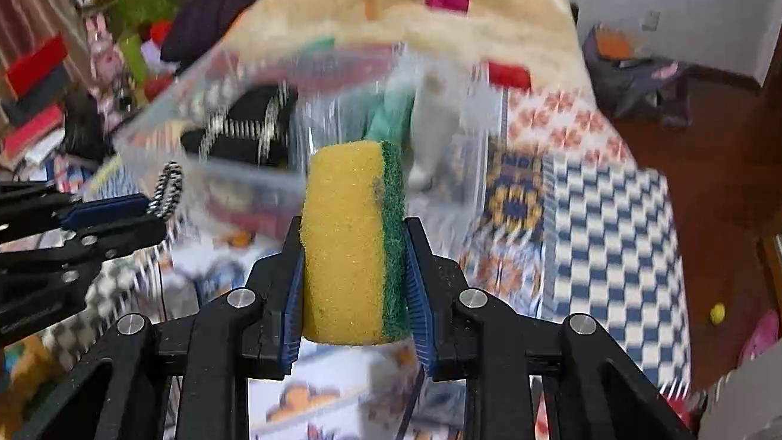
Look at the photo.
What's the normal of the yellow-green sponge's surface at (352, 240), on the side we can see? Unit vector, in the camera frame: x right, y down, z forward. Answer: [-0.12, -0.28, -0.95]
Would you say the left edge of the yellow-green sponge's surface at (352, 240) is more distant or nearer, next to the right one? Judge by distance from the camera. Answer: more distant
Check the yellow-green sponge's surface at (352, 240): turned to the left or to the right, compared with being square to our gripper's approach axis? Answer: to the left
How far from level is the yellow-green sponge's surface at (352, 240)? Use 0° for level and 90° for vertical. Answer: 22°
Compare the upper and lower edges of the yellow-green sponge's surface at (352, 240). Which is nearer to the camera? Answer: the lower edge
